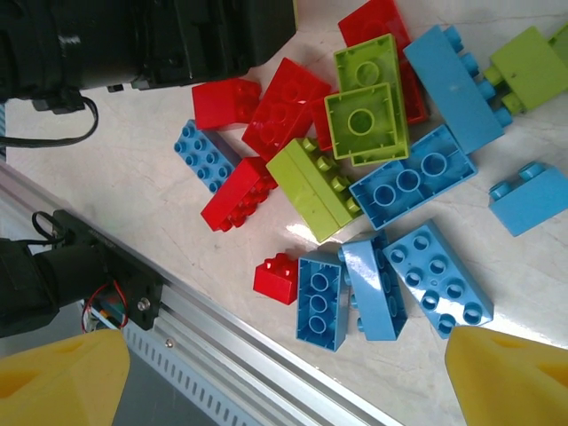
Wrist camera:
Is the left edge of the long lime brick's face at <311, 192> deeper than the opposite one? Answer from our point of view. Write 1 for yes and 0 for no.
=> 1
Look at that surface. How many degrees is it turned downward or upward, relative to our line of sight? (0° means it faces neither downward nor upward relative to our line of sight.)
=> down by 7°
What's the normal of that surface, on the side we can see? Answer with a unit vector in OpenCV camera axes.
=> (-0.50, 0.17, -0.85)
